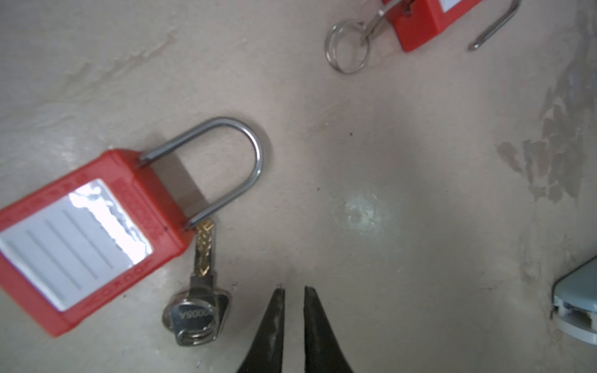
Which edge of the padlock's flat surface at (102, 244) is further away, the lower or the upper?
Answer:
Lower
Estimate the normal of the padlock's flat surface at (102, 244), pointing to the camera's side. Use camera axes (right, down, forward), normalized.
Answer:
(0.32, 0.10, -0.94)
